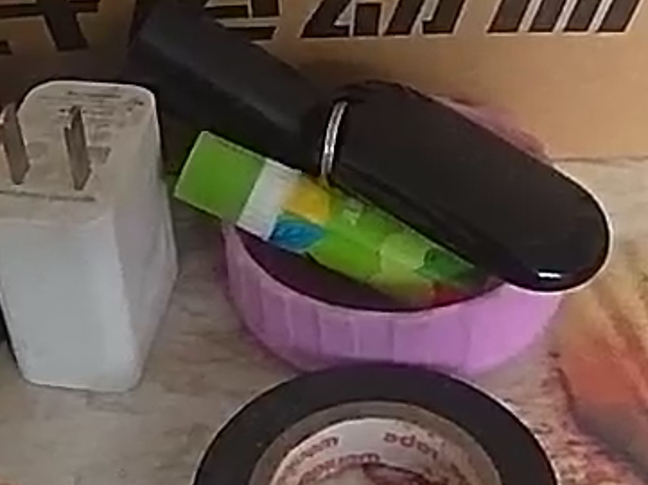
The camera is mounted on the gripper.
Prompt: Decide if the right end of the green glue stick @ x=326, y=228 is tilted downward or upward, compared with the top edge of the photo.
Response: Downward.

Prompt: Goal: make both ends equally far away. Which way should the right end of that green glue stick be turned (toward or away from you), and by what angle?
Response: Turn it toward me by 2°.

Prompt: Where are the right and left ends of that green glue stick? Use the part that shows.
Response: x=469, y=295 and x=182, y=162

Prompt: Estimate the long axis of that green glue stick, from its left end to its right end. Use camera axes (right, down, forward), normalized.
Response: [0.91, 0.42, 0.03]

